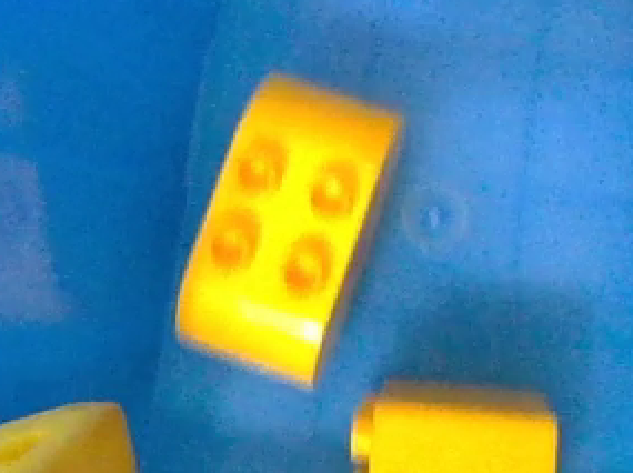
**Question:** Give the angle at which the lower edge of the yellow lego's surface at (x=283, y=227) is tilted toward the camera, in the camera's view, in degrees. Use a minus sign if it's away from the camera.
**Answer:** 0

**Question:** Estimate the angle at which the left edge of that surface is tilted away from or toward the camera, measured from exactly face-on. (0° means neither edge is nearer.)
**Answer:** 9 degrees away from the camera

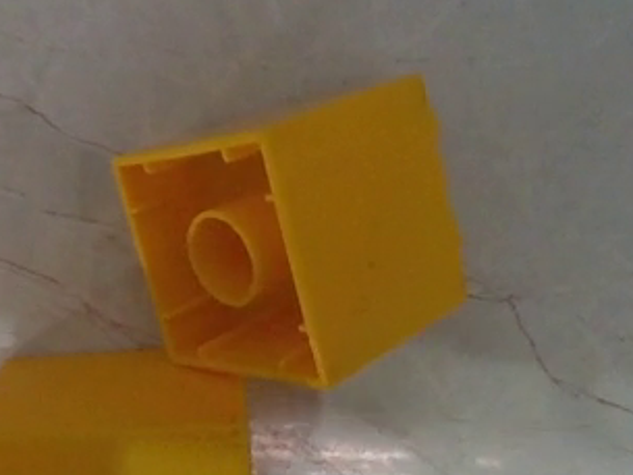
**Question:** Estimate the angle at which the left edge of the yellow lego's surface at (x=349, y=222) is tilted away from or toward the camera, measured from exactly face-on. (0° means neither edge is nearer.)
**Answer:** 49 degrees toward the camera

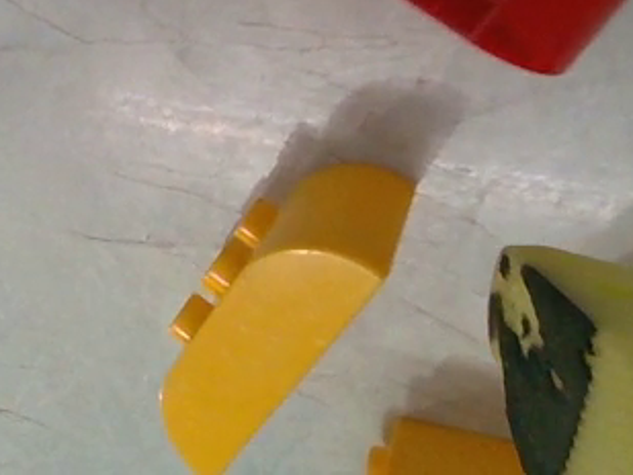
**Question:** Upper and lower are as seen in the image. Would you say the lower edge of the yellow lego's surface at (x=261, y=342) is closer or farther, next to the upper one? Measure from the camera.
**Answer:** Farther

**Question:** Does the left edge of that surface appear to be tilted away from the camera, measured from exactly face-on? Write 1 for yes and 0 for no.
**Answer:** 1

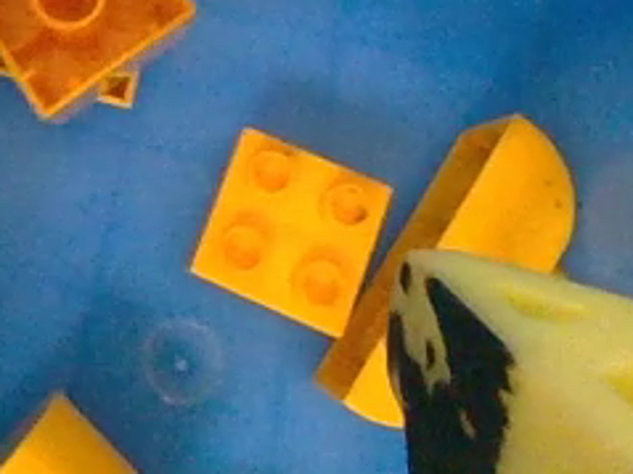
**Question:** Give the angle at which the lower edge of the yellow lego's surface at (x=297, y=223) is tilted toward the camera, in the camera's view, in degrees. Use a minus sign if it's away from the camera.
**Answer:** 3

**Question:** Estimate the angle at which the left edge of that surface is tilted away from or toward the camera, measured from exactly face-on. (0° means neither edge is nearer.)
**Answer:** 7 degrees toward the camera

